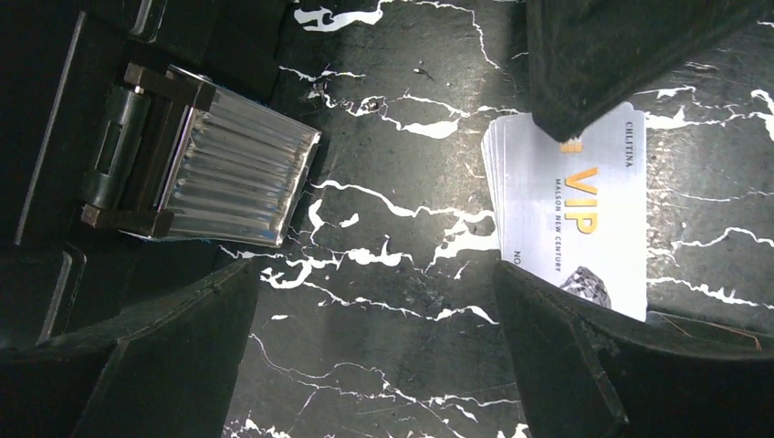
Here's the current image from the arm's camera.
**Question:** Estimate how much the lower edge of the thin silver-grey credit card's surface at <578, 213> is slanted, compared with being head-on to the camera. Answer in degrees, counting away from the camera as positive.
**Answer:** -2

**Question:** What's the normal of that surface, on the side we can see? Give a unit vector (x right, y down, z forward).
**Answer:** x=-0.28, y=-0.02, z=-0.96

